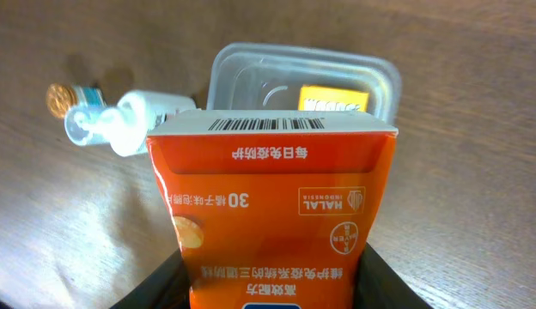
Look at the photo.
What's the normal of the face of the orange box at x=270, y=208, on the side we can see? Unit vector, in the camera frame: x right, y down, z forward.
x=-0.02, y=0.18, z=-0.98
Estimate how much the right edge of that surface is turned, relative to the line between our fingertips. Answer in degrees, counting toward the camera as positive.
3
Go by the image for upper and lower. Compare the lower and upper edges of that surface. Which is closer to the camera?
The upper edge.
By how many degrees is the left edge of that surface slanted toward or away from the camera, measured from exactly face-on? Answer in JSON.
{"direction": "away", "degrees": 1}
